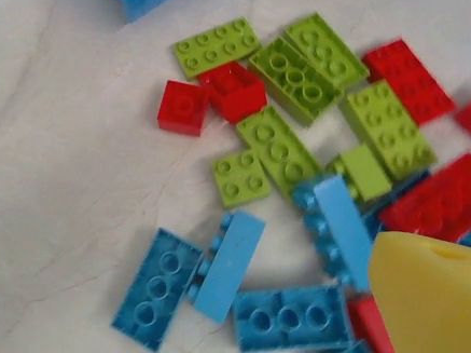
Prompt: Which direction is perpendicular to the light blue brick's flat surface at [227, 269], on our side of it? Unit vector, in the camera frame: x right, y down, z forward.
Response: (0.08, -0.25, -0.97)

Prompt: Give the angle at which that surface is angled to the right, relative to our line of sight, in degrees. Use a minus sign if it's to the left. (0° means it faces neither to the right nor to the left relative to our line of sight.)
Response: 4

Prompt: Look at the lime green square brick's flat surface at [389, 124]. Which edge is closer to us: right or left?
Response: the left edge

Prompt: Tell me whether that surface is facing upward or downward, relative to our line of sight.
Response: upward

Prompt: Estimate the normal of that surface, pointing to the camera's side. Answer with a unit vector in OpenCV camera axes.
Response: (0.08, -0.22, -0.97)

